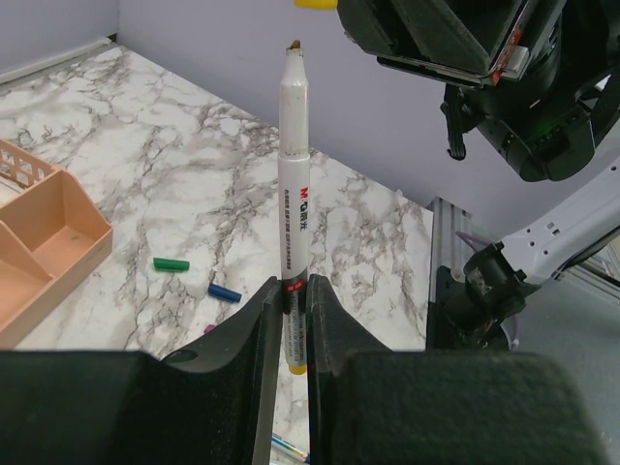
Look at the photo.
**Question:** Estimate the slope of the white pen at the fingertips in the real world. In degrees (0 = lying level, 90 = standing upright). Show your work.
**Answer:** Ends: lower <296, 374>; upper <292, 41>
Axis, upper to lower (right, down, forward): x=-0.01, y=0.89, z=0.46
Up: x=0.38, y=-0.64, z=-0.67
Result: 62°

